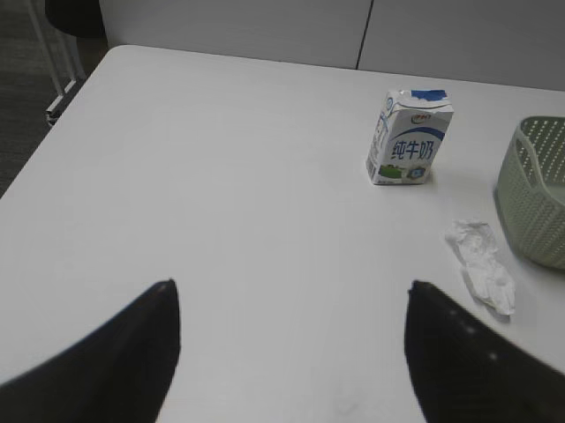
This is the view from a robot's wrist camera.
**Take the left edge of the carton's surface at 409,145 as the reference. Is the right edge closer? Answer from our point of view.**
no

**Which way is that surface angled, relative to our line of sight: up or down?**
down

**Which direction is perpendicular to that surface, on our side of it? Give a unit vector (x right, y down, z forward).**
(0.08, 0.73, -0.68)

